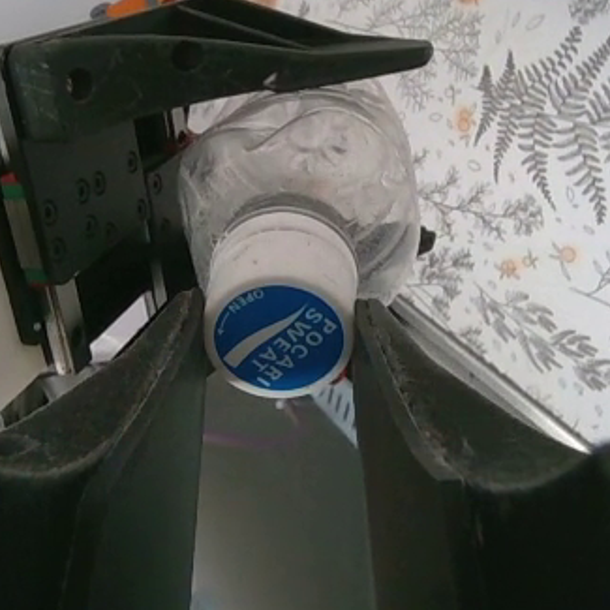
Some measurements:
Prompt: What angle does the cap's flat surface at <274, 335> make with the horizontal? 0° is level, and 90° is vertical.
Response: 56°

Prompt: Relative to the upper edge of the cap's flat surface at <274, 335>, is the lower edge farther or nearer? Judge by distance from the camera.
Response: Farther

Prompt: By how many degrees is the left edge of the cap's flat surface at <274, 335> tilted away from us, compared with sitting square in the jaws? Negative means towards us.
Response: 0

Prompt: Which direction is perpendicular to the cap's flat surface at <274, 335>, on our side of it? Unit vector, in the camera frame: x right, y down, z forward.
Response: (0.01, 0.45, -0.89)

